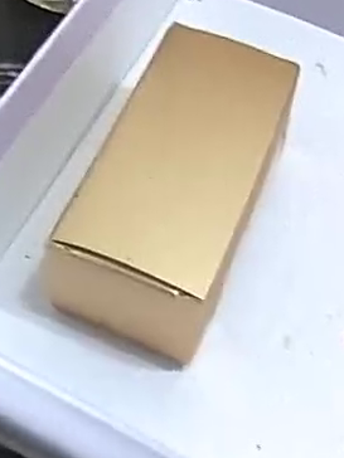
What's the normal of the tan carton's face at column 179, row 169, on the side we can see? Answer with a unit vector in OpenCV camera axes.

(0.09, -0.59, -0.80)

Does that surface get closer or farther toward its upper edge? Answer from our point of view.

Farther.

